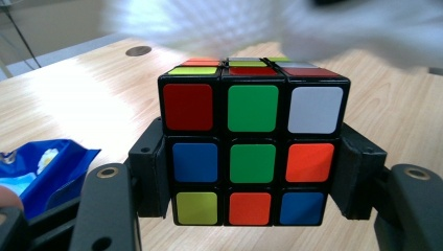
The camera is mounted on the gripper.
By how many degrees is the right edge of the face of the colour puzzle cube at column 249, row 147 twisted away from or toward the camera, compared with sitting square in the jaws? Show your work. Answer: Normal (right, down, forward): x=-0.04, y=0.29, z=-0.96
Line between the fingertips: x=1.00, y=0.00, z=0.00
Result: 3 degrees toward the camera
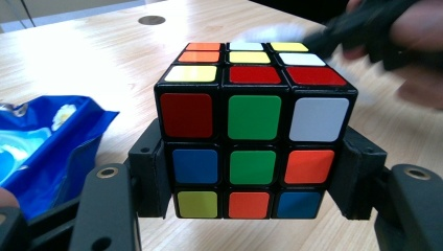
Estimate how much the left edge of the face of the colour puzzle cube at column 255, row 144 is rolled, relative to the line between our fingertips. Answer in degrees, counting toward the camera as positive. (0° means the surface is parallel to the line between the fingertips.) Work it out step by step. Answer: Normal (right, down, forward): x=-0.04, y=0.44, z=-0.90
Line between the fingertips: x=1.00, y=0.00, z=0.00
Result: -2
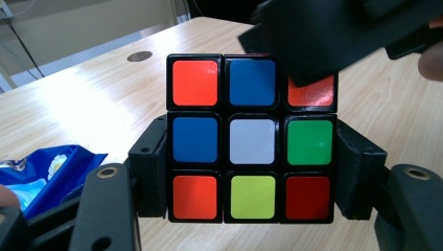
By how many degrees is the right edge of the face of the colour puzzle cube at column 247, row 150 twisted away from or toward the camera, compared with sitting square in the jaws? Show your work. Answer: Normal (right, down, forward): x=-0.07, y=0.06, z=-1.00
Line between the fingertips: x=1.00, y=0.00, z=0.00
Result: 4 degrees toward the camera
